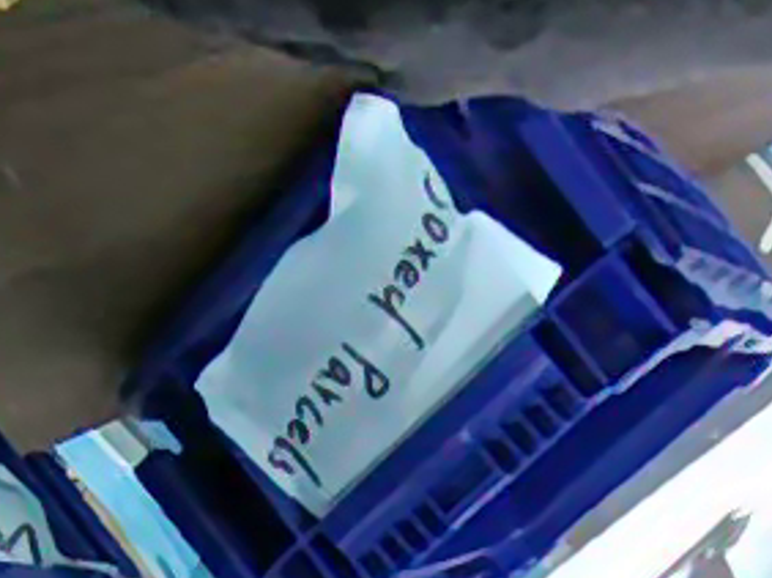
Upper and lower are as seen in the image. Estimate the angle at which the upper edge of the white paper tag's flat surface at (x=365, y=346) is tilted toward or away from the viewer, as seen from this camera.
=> 10° toward the viewer
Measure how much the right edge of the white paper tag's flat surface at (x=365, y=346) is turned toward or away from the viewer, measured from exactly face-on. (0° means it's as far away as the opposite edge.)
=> 20° toward the viewer
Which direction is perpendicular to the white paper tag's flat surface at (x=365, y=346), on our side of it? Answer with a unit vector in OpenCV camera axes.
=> x=-0.33, y=0.14, z=-0.93
